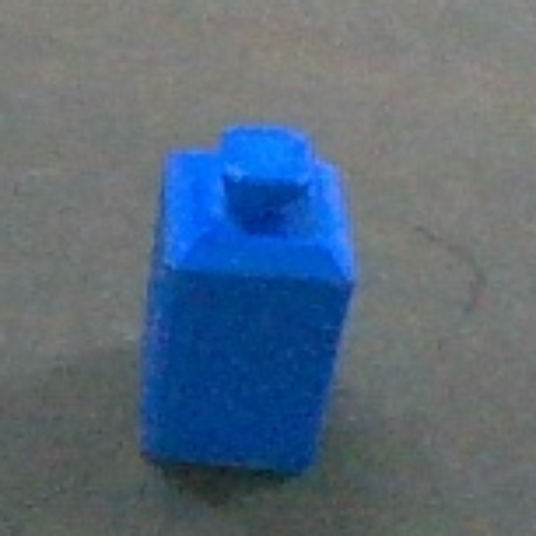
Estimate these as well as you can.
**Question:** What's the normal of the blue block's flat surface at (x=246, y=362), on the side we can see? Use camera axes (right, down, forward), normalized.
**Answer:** [0.06, 0.65, -0.75]

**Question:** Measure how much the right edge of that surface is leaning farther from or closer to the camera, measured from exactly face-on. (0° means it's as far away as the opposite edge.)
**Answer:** Farther from the camera by 3°

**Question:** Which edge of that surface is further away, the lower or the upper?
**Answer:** The lower edge

